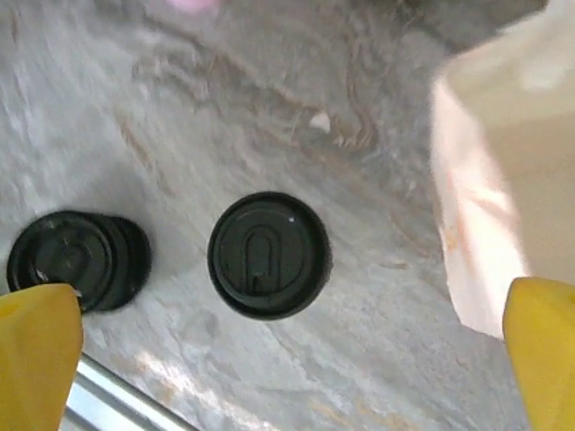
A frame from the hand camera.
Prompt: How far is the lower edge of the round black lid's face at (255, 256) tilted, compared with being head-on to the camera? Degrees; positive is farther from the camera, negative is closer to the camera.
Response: -7

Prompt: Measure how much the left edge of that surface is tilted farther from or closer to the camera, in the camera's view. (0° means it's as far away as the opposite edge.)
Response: farther from the camera by 17 degrees

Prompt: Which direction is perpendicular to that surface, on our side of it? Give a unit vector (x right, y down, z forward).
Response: [-0.24, -0.19, -0.95]

